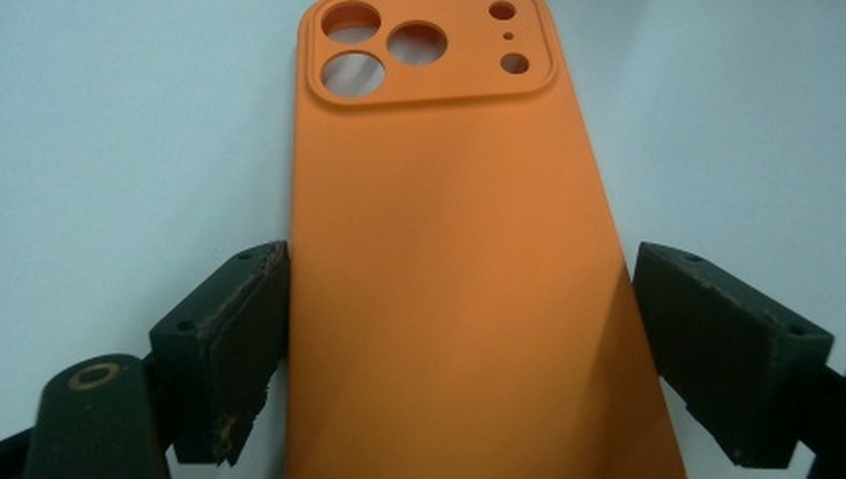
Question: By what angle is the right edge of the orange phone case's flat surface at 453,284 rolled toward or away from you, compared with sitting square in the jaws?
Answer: 0 deg

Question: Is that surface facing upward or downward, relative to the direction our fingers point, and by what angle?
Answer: 39 deg up

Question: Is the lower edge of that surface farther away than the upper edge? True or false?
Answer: False

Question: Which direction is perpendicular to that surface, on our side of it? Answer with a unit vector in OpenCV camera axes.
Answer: [0.01, -0.36, -0.93]

